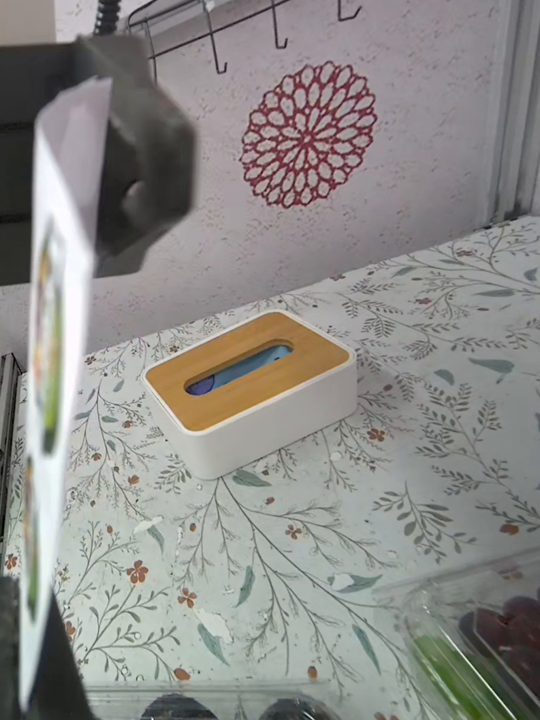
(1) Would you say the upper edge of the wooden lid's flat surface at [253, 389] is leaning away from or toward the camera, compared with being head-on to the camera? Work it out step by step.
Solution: Normal (right, down, forward): (-0.09, -0.80, -0.59)
Result: away
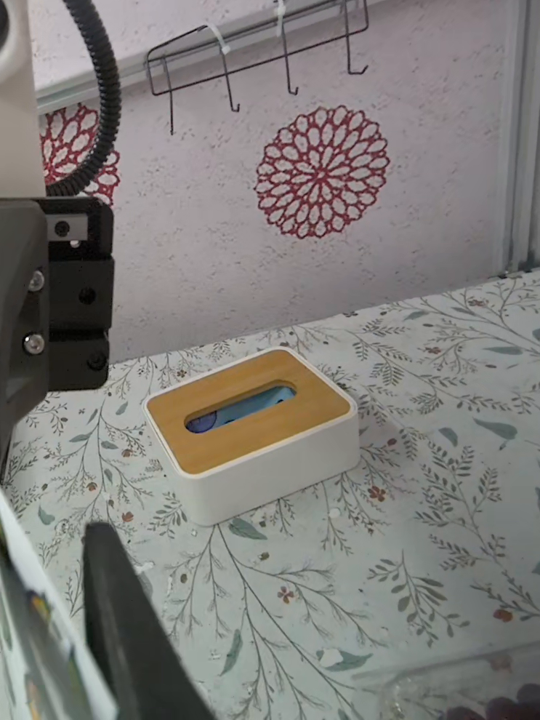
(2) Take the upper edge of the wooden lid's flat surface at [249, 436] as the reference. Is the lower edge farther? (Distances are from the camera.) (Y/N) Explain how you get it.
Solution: Normal (right, down, forward): (-0.08, -0.81, -0.59)
Result: N
